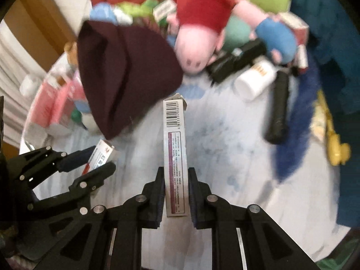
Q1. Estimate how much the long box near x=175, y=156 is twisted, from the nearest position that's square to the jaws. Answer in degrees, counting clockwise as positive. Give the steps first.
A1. Ends: upper x=172, y=94; lower x=178, y=217
Axis, lower to upper (right, down, forward): x=-0.06, y=-0.94, z=0.33
Fingers: x=-0.03, y=-0.26, z=0.97
Result: -3

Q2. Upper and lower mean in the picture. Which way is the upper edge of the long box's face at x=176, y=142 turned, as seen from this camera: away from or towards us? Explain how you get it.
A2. Normal (right, down, forward): x=-0.06, y=-0.31, z=-0.95
Result: away from us

